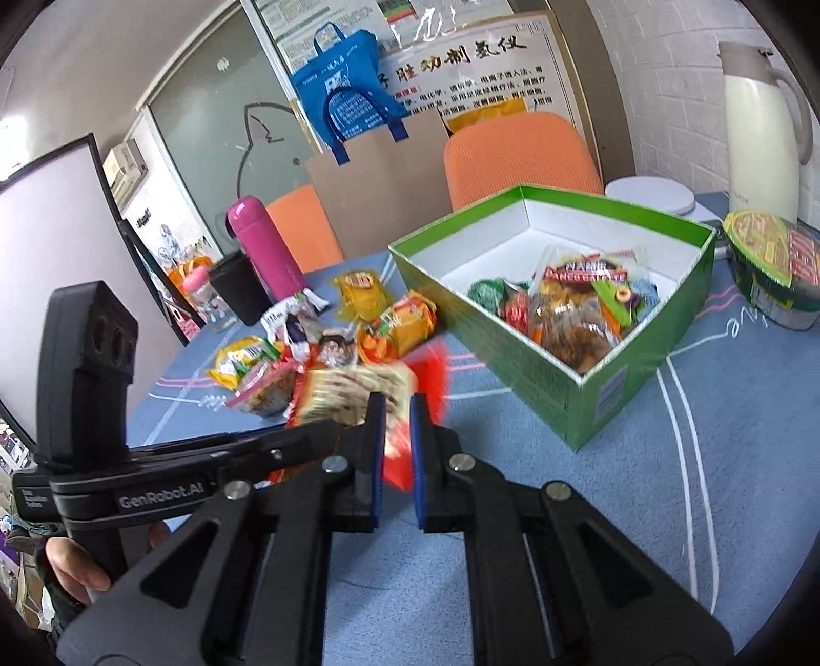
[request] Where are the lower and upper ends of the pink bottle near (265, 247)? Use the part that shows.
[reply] (293, 295) and (239, 199)
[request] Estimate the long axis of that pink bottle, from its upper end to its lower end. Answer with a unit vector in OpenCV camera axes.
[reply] x=0.35, y=0.76, z=0.54
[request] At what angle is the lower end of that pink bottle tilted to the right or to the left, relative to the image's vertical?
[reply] 30° to the right.
